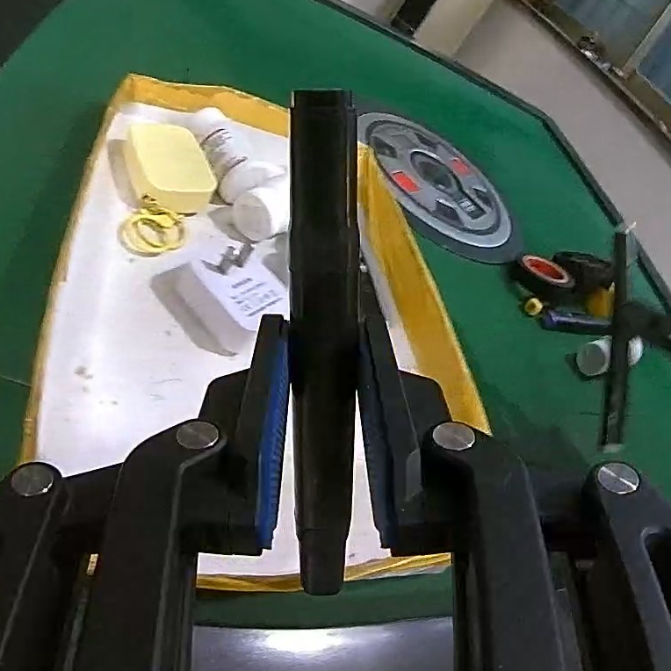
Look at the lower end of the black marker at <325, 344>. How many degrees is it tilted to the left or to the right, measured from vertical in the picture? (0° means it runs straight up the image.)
0 deg

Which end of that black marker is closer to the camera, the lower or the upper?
the upper end

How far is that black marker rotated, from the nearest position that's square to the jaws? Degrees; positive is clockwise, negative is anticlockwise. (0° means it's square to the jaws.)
0

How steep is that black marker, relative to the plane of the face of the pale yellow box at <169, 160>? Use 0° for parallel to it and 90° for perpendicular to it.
36 deg

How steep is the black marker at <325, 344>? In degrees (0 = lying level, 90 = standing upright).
38 deg

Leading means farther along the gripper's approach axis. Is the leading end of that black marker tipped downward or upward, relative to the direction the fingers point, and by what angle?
upward by 65 deg

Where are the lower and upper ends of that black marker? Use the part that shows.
<323, 596> and <326, 89>

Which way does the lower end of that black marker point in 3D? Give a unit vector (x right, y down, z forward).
x=0.00, y=0.99, z=0.11

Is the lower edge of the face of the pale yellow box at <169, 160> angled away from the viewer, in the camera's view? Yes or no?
no

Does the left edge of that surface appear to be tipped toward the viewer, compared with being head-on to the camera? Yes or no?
yes

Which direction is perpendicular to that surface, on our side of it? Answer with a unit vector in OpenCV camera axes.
x=0.51, y=-0.52, z=-0.69

